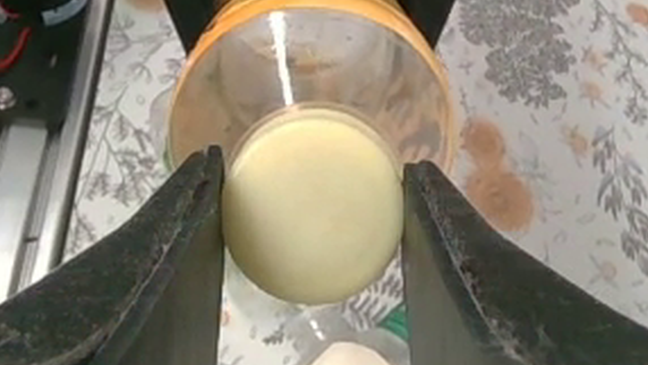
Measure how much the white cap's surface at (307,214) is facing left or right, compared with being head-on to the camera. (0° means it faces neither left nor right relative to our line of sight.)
1° left
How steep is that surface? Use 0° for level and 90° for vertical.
47°
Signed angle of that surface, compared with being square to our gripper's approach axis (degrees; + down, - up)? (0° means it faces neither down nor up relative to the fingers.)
-39
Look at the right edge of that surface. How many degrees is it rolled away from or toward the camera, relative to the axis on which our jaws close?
0°
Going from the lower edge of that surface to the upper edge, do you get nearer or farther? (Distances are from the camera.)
nearer
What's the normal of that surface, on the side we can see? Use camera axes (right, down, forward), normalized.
(0.00, 0.31, -0.95)
